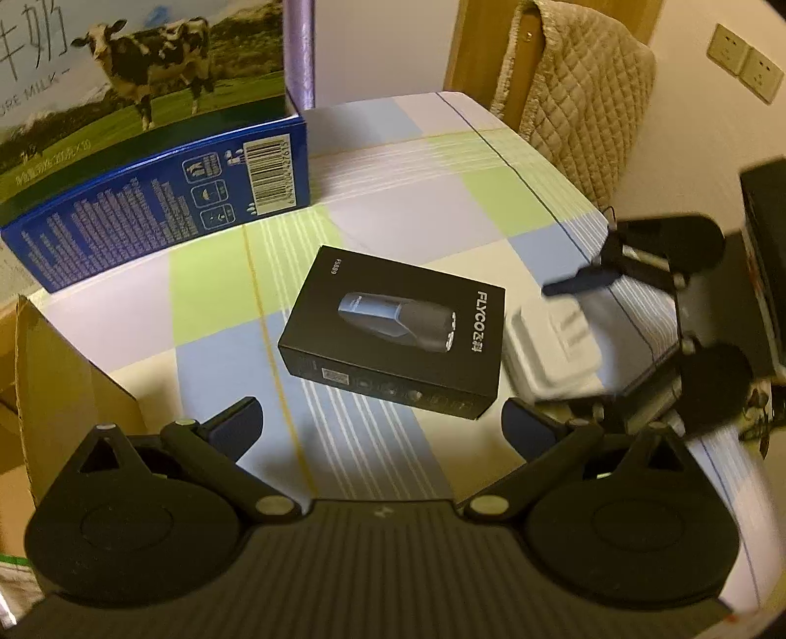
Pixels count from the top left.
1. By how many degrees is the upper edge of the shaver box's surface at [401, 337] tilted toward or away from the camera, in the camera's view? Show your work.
Normal (right, down, forward): [0.08, -0.44, -0.89]
Result: 23 degrees away from the camera
